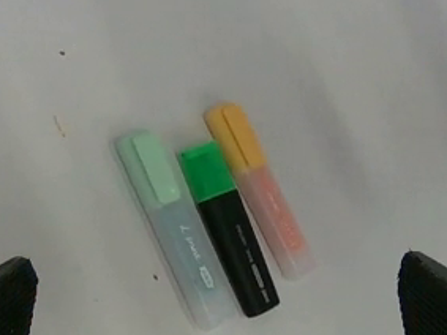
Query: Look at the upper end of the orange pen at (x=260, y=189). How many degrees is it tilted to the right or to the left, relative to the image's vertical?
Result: left by 26°
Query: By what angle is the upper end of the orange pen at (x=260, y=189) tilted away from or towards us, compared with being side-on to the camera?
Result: towards by 4°
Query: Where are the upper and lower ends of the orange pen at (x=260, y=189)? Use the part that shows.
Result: (x=219, y=104) and (x=302, y=275)
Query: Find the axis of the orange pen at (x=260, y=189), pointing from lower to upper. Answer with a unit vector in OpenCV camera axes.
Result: x=-0.44, y=-0.90, z=-0.01
